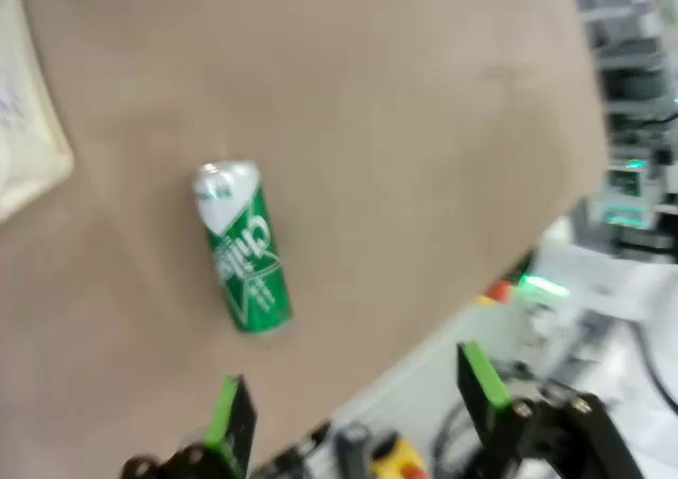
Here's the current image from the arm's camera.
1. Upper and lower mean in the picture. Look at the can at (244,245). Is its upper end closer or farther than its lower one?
closer
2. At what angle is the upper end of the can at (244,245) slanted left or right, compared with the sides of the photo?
15 degrees left
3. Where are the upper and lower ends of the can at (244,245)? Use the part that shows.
(223,159) and (269,331)
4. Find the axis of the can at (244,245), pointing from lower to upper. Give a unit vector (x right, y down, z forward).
[-0.17, -0.93, -0.32]
